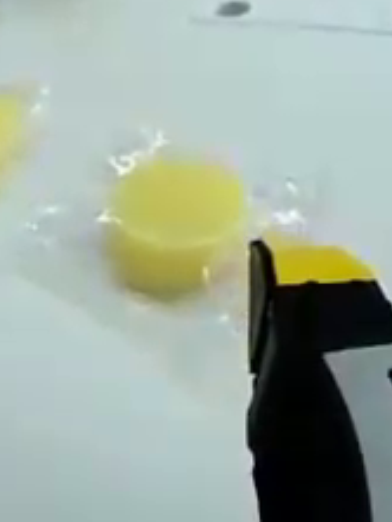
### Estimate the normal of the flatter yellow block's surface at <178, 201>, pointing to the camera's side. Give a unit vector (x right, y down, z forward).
[-0.04, -0.59, -0.81]

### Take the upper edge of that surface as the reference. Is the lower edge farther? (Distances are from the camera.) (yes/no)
no

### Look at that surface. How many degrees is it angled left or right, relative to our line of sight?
6 deg left

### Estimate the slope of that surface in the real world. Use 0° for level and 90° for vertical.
2 deg

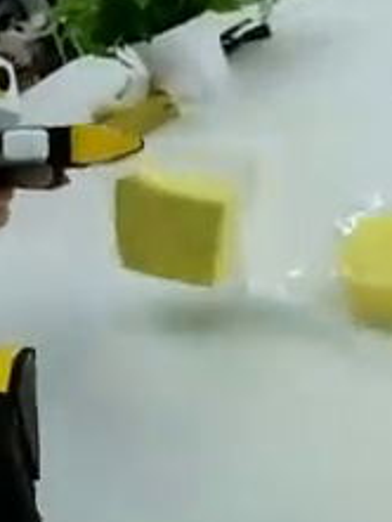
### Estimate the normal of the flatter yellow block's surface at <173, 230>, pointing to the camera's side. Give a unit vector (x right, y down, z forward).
[-0.40, 0.36, -0.84]

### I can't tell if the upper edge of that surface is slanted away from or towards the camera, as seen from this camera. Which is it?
towards

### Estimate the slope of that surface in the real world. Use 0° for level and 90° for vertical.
67 deg

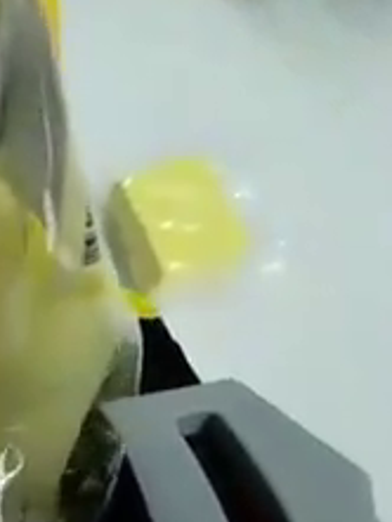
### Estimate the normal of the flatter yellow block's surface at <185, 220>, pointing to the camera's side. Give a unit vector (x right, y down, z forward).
[0.32, -0.42, -0.85]

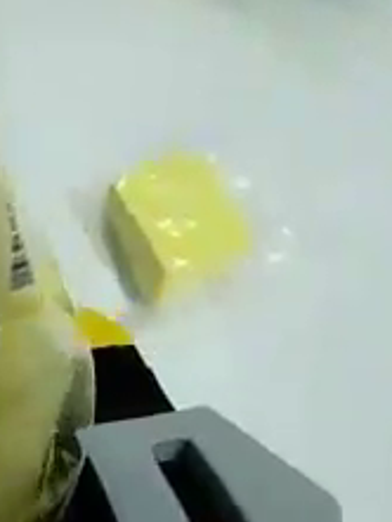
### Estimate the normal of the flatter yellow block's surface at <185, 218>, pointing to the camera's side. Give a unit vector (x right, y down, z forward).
[0.25, -0.47, -0.85]

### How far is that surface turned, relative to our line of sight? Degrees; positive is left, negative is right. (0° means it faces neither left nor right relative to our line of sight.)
-15

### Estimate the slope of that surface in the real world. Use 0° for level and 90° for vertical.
2 deg

